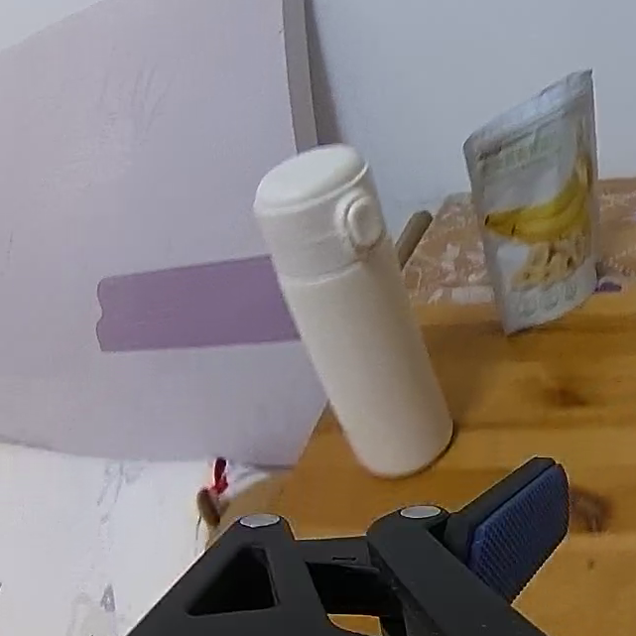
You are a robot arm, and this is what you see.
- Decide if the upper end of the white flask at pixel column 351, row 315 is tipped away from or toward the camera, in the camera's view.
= Toward.
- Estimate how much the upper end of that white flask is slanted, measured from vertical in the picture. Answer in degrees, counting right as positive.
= -20
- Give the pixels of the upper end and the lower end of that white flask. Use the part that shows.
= column 300, row 153 and column 417, row 471
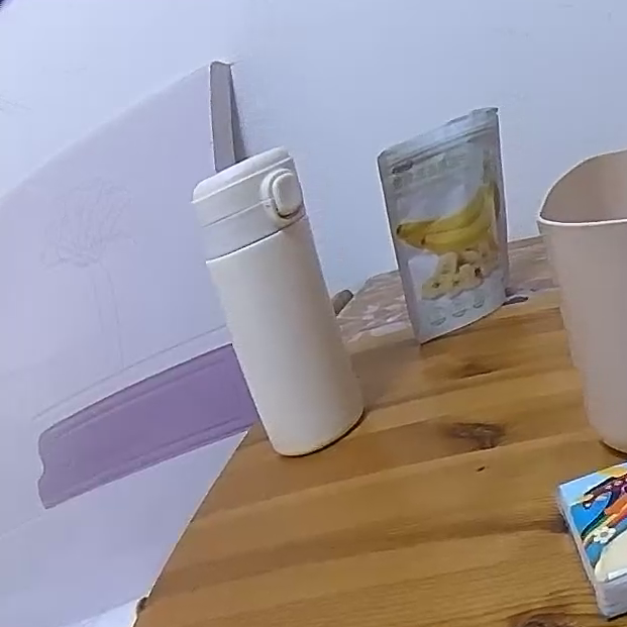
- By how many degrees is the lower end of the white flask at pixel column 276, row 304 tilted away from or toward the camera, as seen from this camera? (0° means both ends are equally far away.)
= 16° away.
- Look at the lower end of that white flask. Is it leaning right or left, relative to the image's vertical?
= Right.
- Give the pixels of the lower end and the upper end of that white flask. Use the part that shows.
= column 317, row 449 and column 249, row 157
